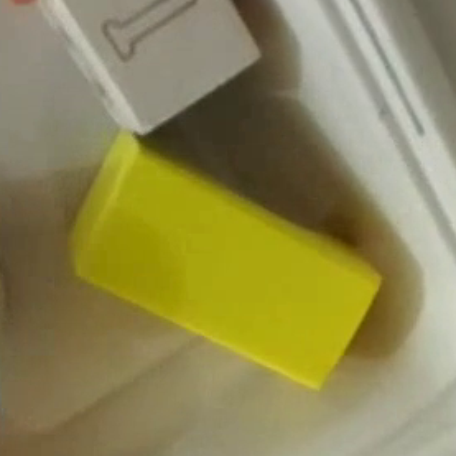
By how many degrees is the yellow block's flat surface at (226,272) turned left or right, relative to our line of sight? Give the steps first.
Normal (right, down, forward): [0.14, 0.19, -0.97]
Result: 8 deg right
